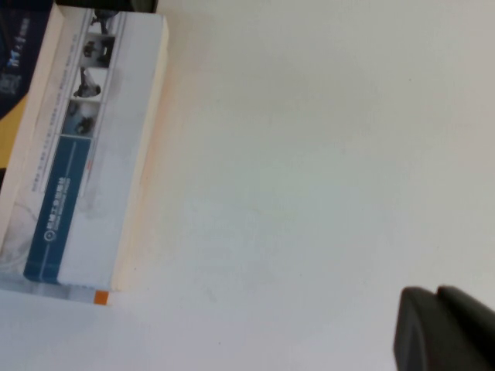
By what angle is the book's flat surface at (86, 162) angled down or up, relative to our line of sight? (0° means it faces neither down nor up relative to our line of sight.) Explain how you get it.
Normal (right, down, forward): [0.04, -0.29, -0.96]
Result: 20 degrees up
